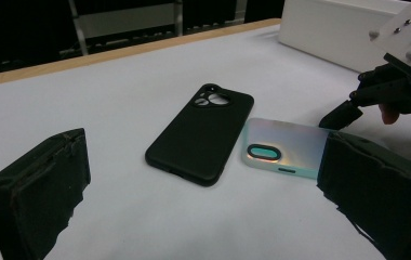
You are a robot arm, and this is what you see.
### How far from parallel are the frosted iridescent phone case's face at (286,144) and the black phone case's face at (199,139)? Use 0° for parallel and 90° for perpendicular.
2°

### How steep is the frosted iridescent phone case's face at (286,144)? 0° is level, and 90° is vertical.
2°

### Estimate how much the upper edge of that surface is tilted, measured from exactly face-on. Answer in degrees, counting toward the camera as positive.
-51

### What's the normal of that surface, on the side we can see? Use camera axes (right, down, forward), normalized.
[0.06, -0.78, -0.62]

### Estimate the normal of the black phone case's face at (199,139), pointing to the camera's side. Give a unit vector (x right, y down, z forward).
[0.08, -0.76, -0.65]

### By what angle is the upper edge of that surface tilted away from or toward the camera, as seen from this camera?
away from the camera by 47°

